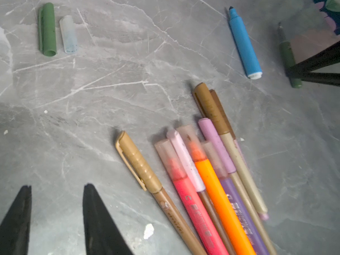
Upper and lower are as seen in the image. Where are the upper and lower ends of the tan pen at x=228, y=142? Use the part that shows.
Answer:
x=197, y=84 and x=268, y=219
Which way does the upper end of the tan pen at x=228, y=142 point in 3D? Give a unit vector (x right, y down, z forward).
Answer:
(-0.37, -0.92, -0.15)
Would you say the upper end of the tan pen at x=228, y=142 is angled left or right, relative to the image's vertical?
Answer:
Left.
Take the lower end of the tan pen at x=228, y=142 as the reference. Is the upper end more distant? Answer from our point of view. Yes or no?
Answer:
No.
